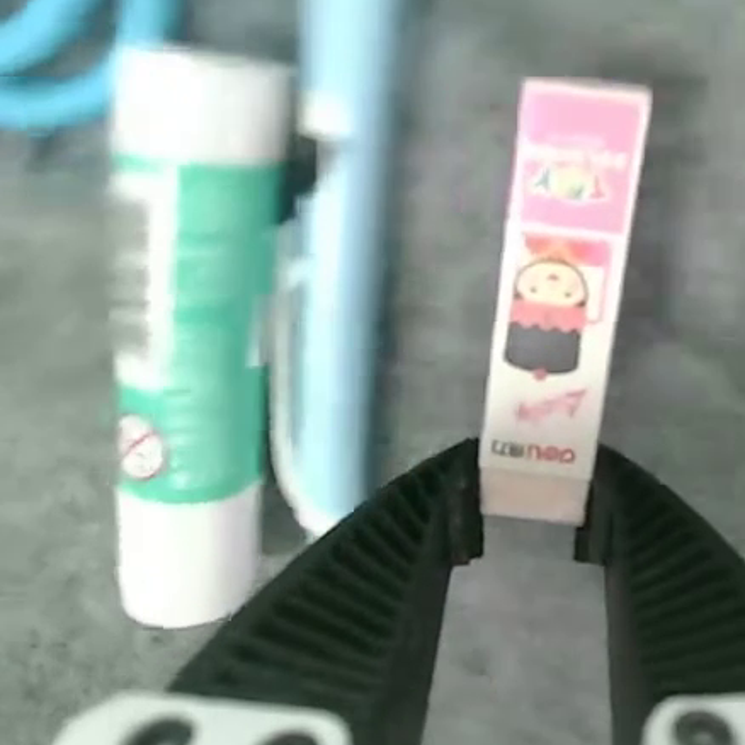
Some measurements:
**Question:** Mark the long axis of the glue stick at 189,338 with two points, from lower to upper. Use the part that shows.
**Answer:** 187,626 and 192,49

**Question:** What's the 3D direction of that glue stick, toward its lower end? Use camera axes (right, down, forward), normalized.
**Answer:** x=-0.07, y=0.94, z=0.34

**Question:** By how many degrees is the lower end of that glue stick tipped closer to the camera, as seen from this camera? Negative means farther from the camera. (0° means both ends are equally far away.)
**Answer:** -20

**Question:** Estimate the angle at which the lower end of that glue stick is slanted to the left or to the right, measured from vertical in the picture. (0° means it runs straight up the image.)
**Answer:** left by 1 deg

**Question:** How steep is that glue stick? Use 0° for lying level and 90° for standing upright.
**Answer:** 1 deg

